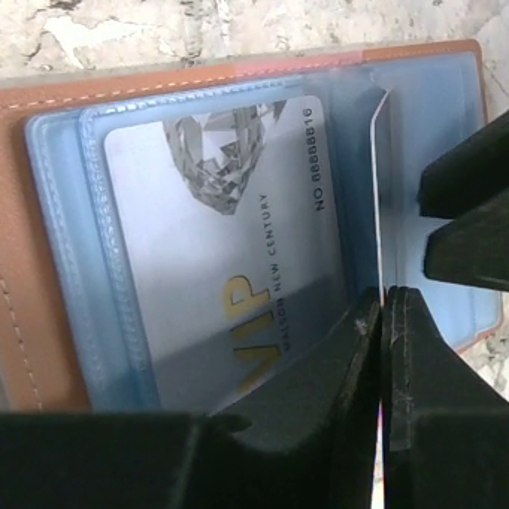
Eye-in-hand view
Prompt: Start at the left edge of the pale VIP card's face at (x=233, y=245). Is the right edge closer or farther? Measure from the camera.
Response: Farther.

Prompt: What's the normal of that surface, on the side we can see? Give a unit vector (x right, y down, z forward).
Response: x=0.58, y=0.12, z=-0.81

